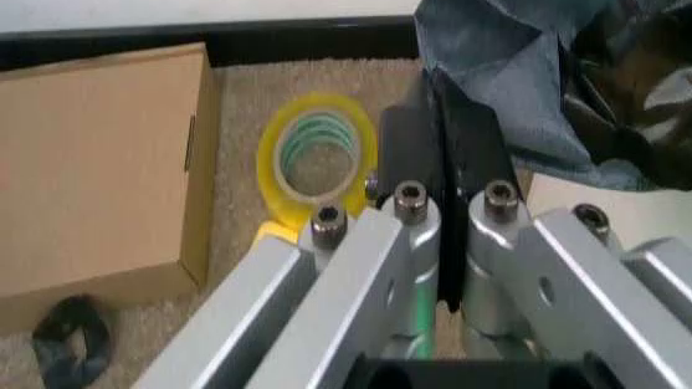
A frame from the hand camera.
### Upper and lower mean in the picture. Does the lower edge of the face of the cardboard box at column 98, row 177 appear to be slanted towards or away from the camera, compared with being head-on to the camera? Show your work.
Normal (right, down, forward): (-0.06, -0.45, -0.89)
Result: towards

